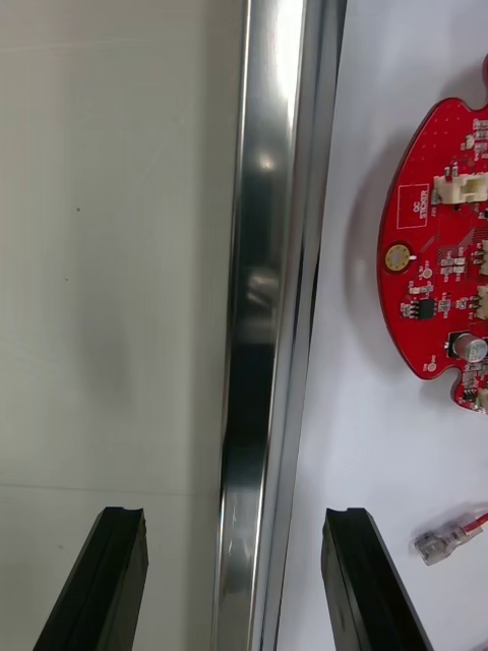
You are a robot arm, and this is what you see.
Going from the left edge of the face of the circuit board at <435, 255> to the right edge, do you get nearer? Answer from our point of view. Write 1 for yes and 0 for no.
0
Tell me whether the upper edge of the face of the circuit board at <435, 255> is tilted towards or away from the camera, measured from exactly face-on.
towards
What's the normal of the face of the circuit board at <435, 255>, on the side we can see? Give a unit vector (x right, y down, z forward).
(0.14, 0.31, -0.94)
